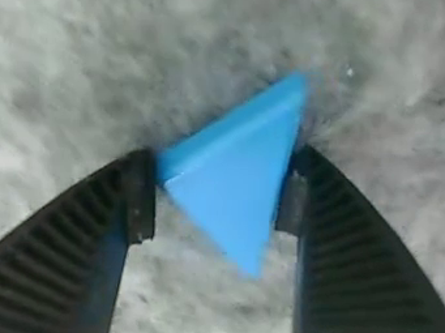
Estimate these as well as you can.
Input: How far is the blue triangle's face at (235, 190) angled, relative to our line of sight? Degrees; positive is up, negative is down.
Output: -38
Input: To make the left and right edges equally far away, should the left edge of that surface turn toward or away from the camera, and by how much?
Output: turn it away from the camera by 4 degrees
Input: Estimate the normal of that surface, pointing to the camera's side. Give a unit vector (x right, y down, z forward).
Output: [0.03, 0.58, -0.81]
